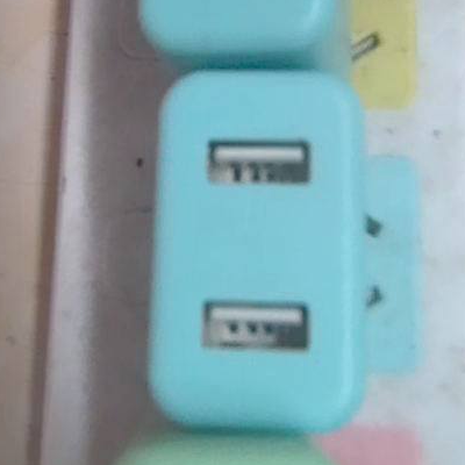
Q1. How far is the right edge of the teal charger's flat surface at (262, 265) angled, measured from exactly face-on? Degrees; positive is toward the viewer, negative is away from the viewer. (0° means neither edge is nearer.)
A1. 5

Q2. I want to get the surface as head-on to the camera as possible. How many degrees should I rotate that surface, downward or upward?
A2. Turn it downward by 1°

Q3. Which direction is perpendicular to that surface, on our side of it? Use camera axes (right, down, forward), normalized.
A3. (-0.13, -0.06, -0.99)

